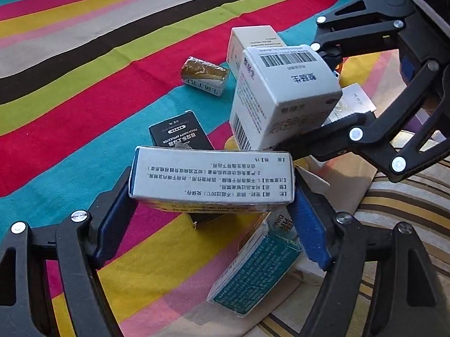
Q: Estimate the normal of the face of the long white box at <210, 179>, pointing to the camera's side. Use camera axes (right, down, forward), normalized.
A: x=0.06, y=-0.27, z=-0.96
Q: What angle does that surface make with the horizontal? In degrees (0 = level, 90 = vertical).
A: 8°
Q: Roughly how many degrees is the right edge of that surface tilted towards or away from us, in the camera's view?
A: 0°
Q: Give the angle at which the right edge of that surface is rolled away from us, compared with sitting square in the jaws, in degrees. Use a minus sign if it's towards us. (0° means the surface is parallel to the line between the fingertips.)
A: -1
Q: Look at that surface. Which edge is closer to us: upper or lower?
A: Lower
